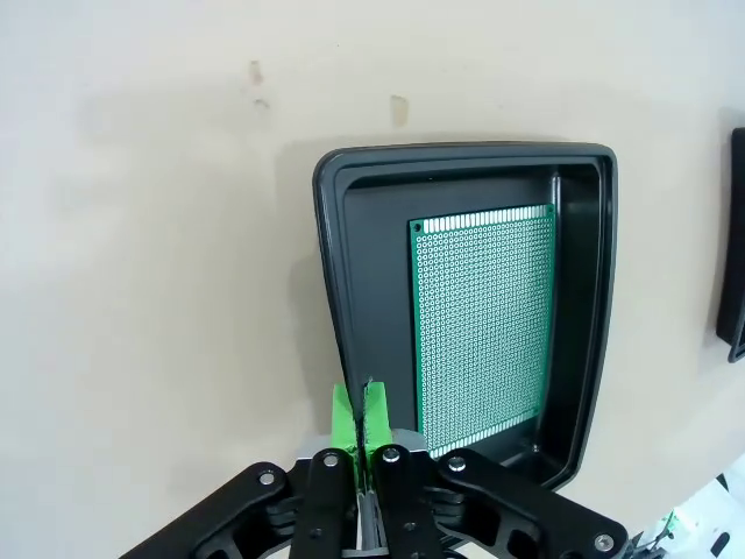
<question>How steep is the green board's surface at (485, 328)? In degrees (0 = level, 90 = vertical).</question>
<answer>5 degrees</answer>
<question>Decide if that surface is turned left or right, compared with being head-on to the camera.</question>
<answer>right</answer>
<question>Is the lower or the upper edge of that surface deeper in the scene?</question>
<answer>lower</answer>
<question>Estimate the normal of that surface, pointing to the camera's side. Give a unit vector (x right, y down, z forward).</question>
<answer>[0.32, 0.25, -0.91]</answer>
